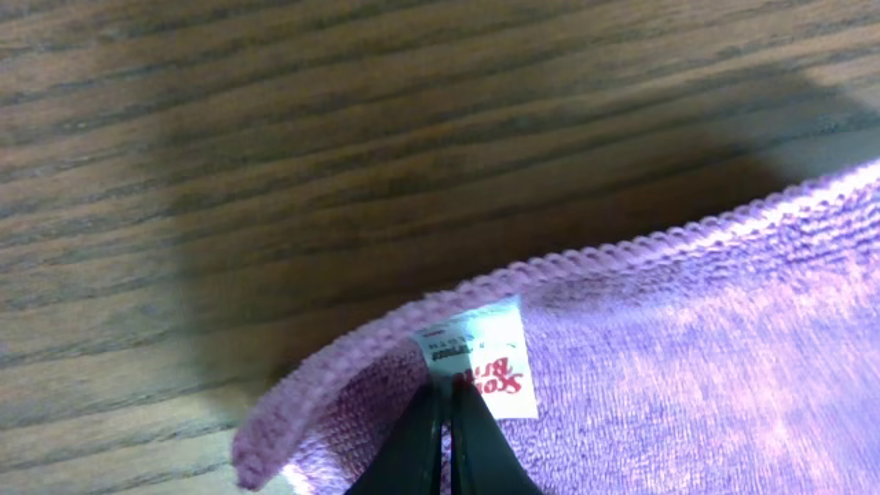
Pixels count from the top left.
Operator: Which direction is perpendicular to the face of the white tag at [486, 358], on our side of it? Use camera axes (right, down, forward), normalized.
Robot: (0.14, 0.31, -0.94)
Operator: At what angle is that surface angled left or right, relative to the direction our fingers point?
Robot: right by 8 deg
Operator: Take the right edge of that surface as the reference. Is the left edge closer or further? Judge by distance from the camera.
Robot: closer
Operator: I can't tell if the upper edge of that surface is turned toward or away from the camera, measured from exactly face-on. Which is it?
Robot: toward
